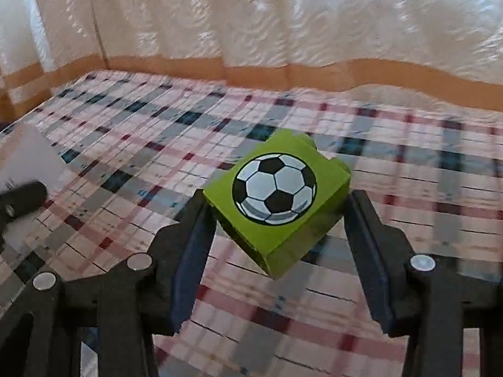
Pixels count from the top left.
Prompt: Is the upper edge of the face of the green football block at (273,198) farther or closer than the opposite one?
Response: farther

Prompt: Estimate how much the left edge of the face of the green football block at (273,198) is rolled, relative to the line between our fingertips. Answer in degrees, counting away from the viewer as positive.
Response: 4

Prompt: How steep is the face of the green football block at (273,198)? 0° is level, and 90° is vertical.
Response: 18°

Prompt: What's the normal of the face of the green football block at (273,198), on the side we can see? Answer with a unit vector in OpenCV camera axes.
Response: (-0.13, -0.47, -0.87)

